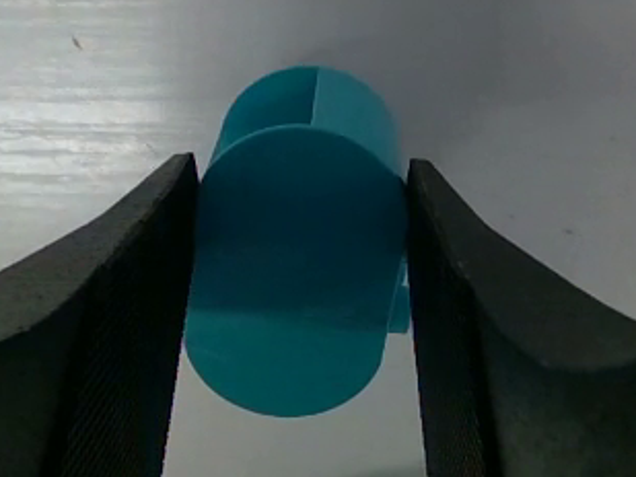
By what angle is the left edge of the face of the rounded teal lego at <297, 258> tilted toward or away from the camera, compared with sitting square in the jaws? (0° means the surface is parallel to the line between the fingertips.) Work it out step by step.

Normal (right, down, forward): [-0.02, 0.41, -0.91]
Line between the fingertips: [1.00, 0.01, -0.02]
Result: Toward by 1 degree.

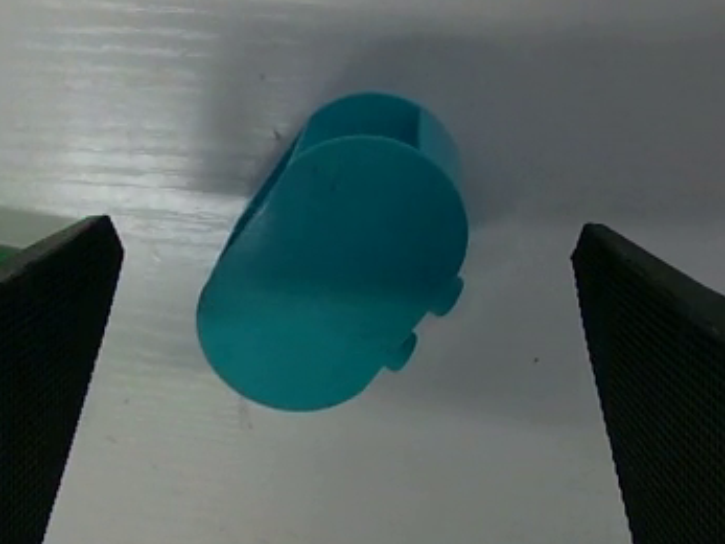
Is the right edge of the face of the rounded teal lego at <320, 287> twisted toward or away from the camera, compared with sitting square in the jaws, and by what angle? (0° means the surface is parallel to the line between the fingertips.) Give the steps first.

Normal (right, down, forward): [-0.06, 0.46, -0.88]
Line between the fingertips: [1.00, 0.01, -0.02]
Result: Toward by 2 degrees.

